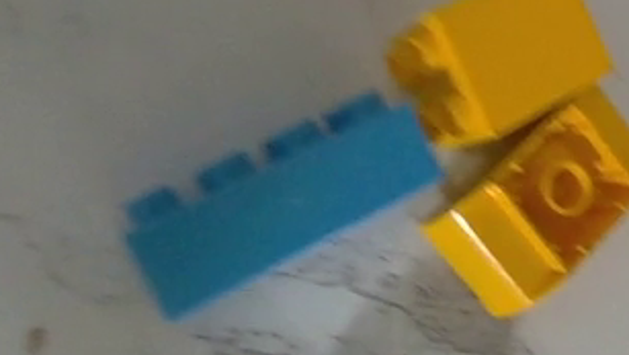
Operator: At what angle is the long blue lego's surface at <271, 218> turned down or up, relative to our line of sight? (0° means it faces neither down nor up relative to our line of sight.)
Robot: 1 degree up.
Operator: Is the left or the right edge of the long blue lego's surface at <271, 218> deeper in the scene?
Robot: The right edge.
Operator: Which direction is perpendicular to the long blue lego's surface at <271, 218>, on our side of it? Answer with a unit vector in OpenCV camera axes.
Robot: x=0.21, y=-0.07, z=-0.98
